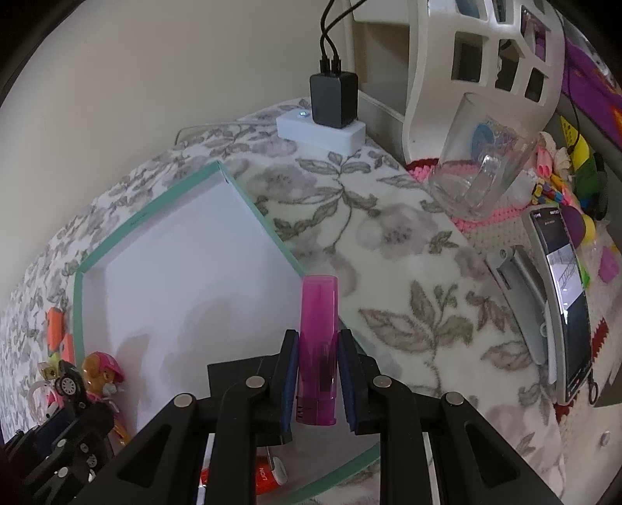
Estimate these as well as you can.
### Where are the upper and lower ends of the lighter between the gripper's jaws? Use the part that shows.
318,275 and 316,425

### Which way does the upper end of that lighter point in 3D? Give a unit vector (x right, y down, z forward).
x=0.02, y=-0.92, z=0.38

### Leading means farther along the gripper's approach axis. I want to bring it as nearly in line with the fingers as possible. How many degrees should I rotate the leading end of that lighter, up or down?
Turn it down by 58°

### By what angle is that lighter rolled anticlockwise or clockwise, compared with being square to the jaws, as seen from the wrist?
Clockwise by 1°

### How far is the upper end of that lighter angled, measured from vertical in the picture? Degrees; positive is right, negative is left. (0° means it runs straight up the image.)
1

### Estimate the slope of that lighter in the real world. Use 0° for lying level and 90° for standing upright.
12°

